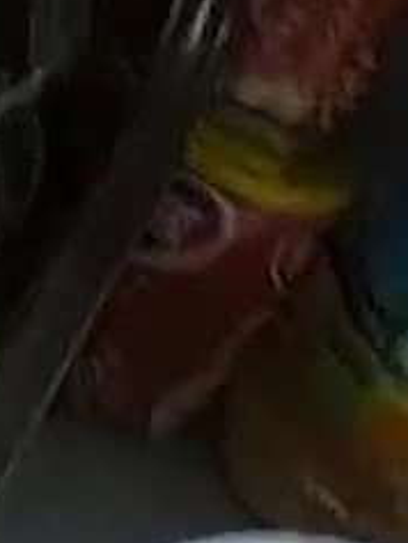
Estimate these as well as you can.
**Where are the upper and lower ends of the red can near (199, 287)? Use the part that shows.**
(286, 144) and (111, 432)

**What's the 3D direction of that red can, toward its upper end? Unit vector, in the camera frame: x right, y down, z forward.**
[0.44, -0.73, -0.53]

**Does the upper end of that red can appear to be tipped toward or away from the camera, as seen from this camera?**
Toward

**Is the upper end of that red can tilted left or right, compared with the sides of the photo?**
Right

